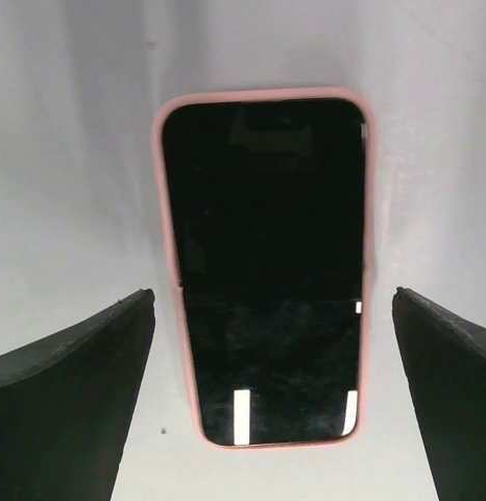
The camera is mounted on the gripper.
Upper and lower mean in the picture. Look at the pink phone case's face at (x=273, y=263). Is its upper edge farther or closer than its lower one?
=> closer
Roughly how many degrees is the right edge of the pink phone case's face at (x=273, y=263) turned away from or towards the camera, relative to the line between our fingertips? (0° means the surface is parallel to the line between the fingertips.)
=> away by 2 deg
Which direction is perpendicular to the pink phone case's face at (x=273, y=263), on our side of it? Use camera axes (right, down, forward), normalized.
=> x=-0.05, y=0.34, z=-0.94
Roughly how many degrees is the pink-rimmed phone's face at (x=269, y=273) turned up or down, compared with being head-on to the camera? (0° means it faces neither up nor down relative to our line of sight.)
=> down by 23 deg
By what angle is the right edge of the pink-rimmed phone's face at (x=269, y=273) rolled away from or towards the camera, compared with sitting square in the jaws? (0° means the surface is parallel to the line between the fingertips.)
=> away by 2 deg
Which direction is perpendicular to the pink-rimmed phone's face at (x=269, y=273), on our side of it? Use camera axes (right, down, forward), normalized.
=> x=-0.05, y=0.34, z=-0.94
